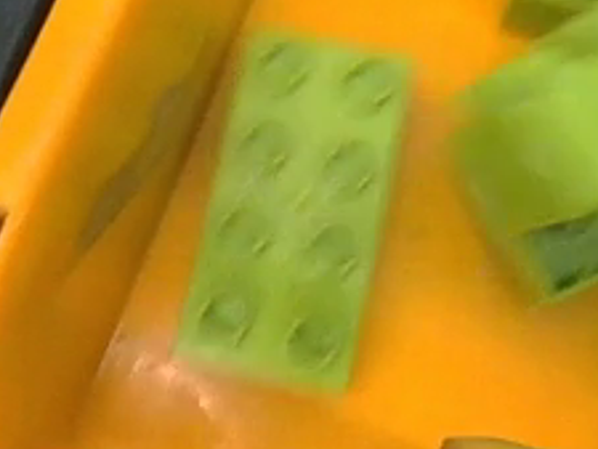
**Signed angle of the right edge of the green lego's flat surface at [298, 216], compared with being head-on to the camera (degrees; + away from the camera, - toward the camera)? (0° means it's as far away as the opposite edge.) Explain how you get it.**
Normal (right, down, forward): x=-0.01, y=-0.08, z=-1.00
Result: -1

